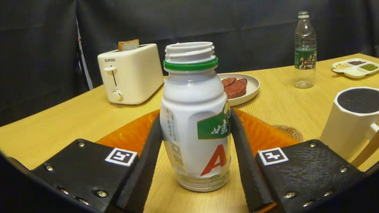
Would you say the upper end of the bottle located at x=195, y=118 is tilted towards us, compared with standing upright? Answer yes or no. No.
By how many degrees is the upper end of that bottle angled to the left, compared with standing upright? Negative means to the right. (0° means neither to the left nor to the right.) -4
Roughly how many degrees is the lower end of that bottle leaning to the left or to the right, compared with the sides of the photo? Right by 5 deg.
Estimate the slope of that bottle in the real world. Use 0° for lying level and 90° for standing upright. 78 deg.
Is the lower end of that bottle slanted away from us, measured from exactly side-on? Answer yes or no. Yes.
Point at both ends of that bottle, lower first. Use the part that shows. x=203, y=191 and x=189, y=42
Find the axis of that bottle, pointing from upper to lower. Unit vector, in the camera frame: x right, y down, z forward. [0.07, 0.96, 0.28]
